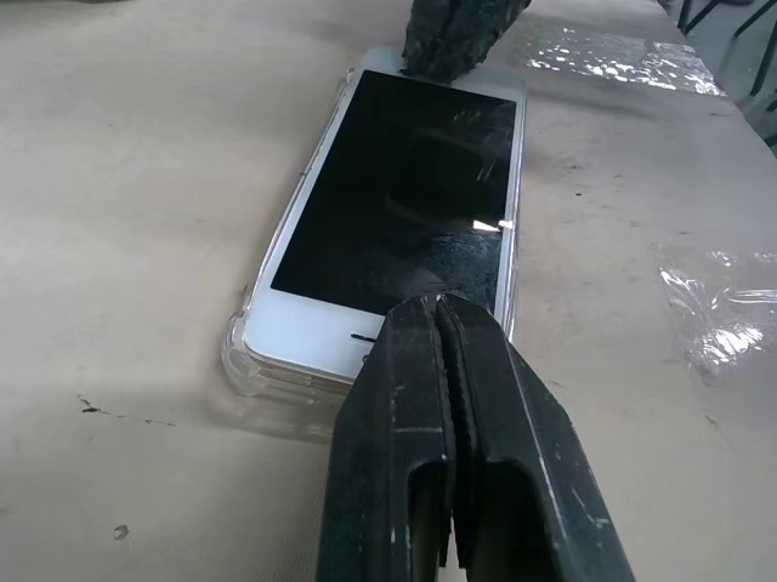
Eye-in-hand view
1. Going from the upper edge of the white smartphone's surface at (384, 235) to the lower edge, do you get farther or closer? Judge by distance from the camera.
closer
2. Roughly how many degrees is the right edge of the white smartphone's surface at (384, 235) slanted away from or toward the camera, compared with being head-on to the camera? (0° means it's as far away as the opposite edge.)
7 degrees away
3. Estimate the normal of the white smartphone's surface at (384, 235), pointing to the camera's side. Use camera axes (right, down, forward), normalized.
(0.10, -0.57, -0.81)
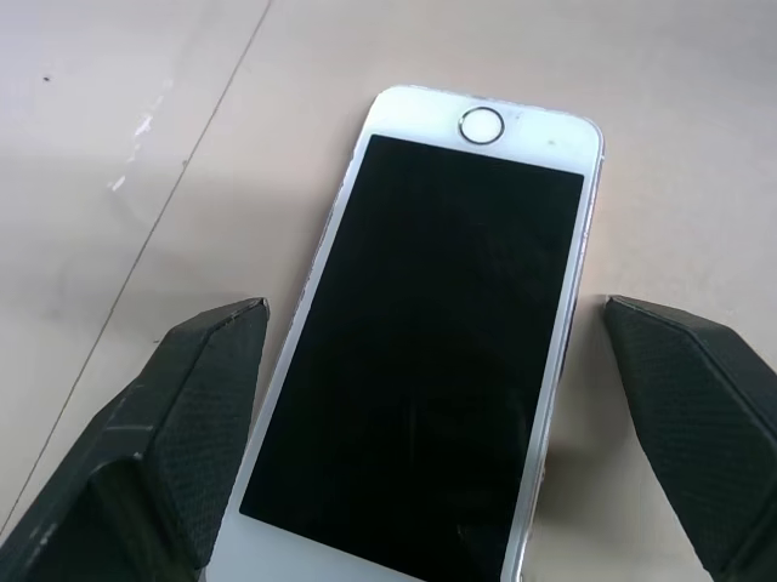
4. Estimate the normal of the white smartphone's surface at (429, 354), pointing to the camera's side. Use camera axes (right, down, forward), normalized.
(-0.14, -0.32, -0.94)
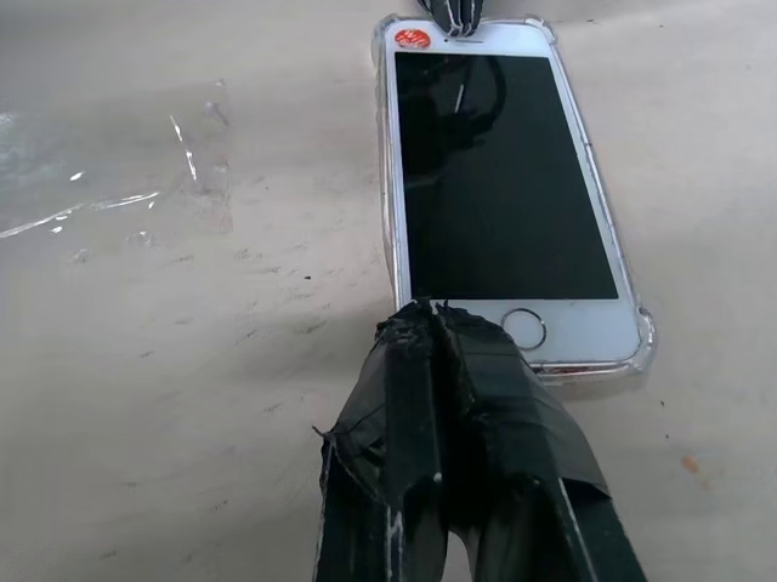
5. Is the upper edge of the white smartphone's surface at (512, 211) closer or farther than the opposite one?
farther
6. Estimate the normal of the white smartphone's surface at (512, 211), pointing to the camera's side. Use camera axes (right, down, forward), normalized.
(0.06, -0.41, -0.91)
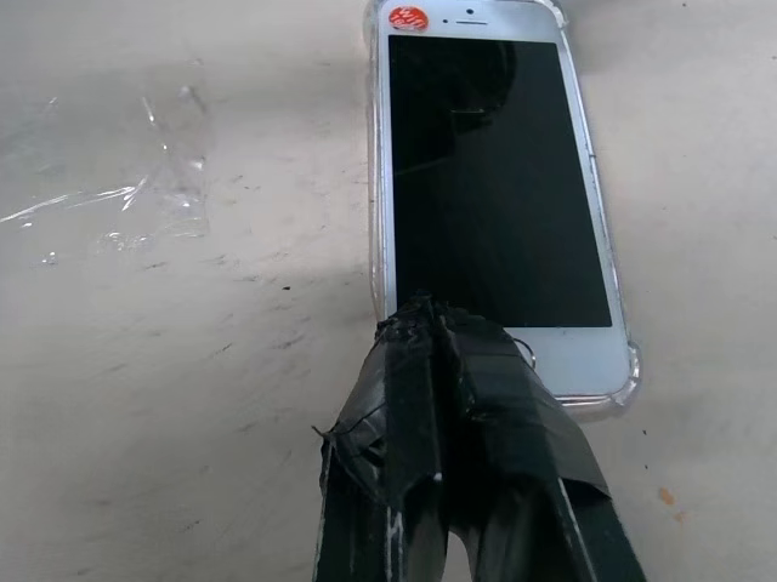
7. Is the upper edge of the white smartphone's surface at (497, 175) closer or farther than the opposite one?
farther
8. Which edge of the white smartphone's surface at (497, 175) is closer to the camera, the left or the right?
left
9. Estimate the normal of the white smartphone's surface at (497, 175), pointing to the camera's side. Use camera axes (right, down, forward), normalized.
(0.07, -0.30, -0.95)
